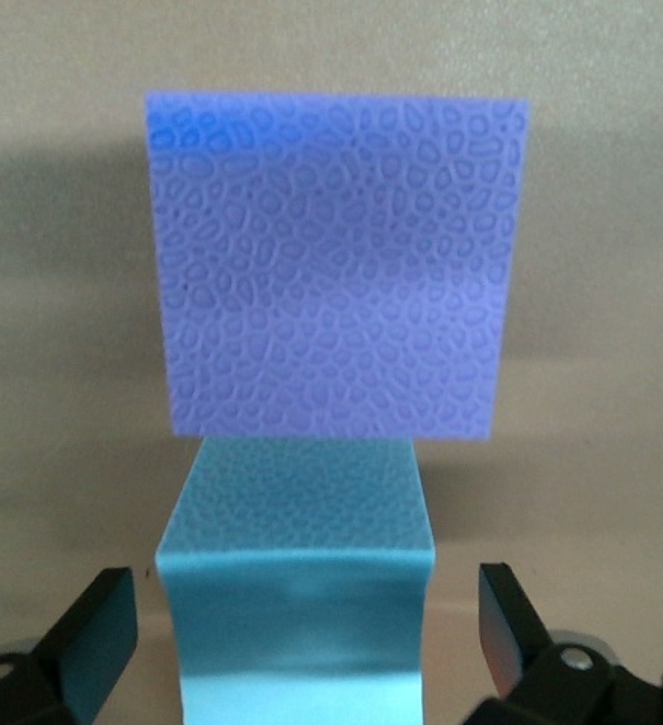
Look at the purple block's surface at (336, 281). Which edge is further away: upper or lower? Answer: the lower edge
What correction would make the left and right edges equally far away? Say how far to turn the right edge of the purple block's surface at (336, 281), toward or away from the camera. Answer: turn it 1° away from the camera
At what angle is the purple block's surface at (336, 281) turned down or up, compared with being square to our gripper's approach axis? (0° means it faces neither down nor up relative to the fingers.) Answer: 15° down
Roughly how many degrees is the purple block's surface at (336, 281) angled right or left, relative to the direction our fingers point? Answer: 1° left
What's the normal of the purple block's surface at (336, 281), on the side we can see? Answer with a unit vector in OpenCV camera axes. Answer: x=-0.02, y=0.36, z=-0.93
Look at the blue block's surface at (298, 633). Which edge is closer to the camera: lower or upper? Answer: the upper edge
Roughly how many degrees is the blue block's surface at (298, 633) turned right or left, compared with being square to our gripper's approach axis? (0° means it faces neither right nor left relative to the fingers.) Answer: 1° left
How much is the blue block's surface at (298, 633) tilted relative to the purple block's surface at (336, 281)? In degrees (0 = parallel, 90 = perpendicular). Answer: 1°
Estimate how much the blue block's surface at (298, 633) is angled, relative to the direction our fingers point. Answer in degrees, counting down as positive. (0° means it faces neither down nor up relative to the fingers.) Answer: 13
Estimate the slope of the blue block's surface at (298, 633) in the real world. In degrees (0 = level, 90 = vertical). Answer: 2°
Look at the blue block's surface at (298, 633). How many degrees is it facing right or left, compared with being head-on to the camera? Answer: 5° left
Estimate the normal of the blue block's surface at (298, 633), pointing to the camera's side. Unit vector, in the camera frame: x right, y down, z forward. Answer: x=-0.02, y=0.34, z=-0.94
